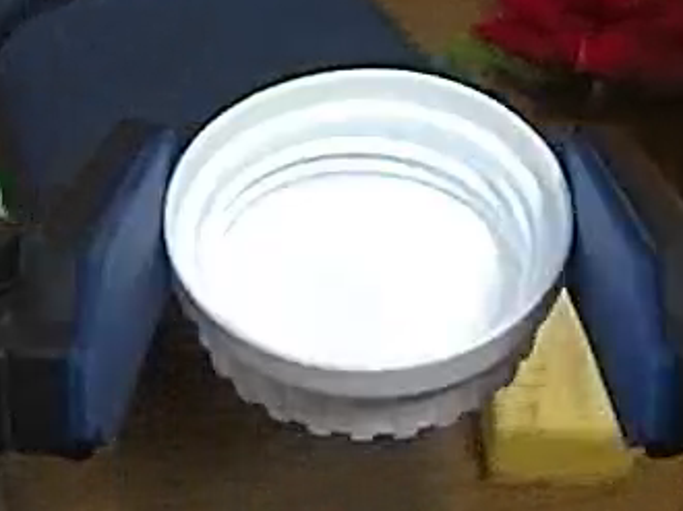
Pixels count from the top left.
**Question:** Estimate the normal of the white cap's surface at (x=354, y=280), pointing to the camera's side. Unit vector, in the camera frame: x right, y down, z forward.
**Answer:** x=0.04, y=-0.51, z=-0.86

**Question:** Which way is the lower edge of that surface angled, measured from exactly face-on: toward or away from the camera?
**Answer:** Toward.

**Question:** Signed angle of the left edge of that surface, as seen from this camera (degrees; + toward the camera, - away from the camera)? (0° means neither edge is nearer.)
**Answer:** 3

